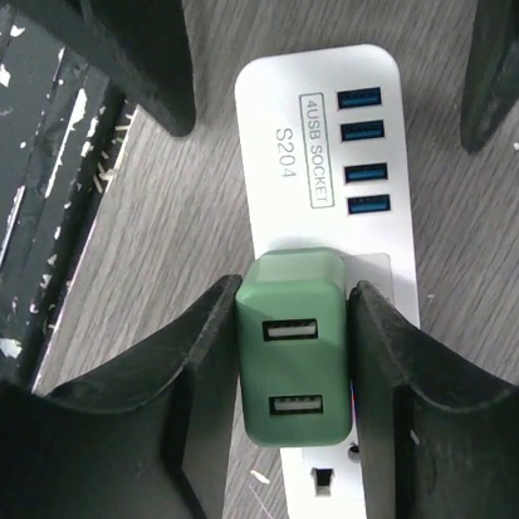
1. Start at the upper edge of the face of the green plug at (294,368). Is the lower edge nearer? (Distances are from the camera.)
nope
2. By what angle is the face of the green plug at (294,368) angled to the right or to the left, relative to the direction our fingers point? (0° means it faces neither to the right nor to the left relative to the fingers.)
left by 2 deg
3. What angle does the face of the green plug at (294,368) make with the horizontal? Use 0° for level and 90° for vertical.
5 deg
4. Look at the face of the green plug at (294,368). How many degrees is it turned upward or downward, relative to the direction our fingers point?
up by 45 deg
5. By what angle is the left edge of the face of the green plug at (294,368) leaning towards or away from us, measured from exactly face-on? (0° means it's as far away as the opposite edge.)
away by 2 deg
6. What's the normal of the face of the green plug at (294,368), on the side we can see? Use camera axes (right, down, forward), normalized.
(-0.10, 0.15, -0.98)
